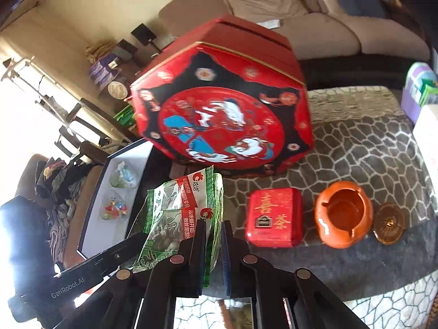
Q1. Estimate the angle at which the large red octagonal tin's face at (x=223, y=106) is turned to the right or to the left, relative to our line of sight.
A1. Left by 14 degrees.

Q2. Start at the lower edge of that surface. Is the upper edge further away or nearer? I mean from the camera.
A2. Nearer.

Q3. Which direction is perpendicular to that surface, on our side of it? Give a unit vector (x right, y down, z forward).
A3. [-0.20, 0.86, -0.48]

